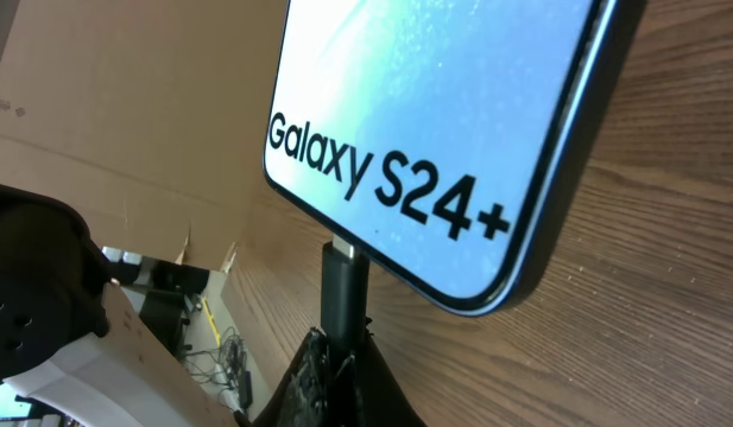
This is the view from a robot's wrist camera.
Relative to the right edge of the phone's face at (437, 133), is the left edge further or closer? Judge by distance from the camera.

further

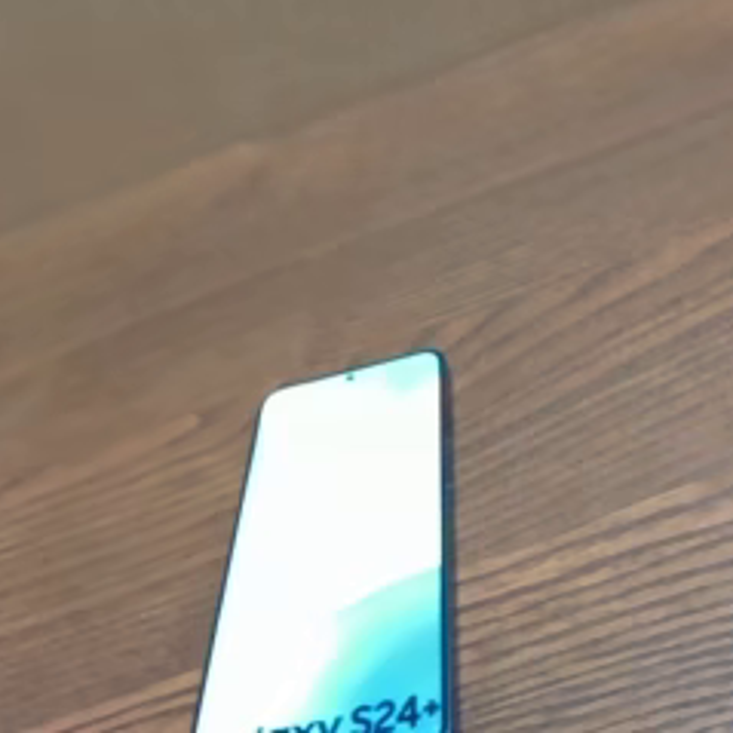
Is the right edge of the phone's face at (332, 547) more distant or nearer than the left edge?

nearer

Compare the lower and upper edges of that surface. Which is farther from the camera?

upper

